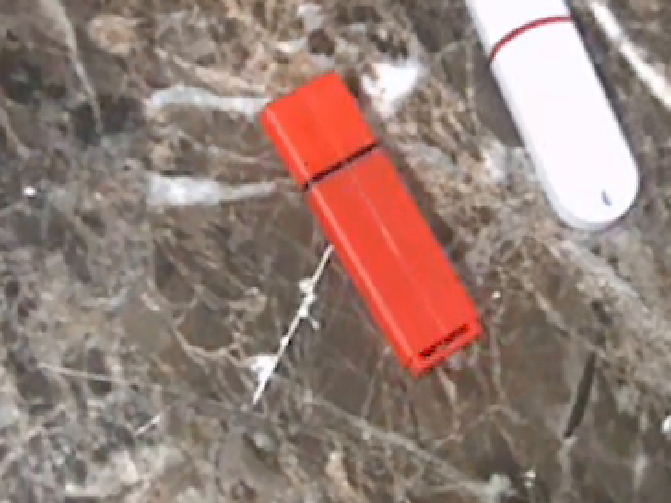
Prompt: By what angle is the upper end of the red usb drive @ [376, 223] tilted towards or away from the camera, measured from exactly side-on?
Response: 12° away

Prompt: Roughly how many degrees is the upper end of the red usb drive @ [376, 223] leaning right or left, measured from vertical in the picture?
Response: 30° left

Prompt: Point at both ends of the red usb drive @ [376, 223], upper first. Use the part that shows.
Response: [296, 86] and [453, 356]

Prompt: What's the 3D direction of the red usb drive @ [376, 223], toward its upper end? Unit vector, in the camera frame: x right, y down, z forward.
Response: (-0.51, -0.83, 0.21)

